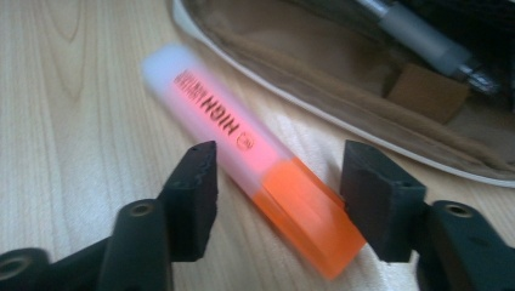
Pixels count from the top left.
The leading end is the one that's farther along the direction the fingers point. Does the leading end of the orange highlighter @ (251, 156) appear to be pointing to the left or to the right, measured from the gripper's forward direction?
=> Left.
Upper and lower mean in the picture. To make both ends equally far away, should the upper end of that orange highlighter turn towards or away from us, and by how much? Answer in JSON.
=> {"turn": "towards", "degrees": 20}
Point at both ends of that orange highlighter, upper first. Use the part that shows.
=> (155, 50) and (349, 263)
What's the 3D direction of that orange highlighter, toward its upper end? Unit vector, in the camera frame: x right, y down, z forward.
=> x=-0.65, y=-0.70, z=0.28
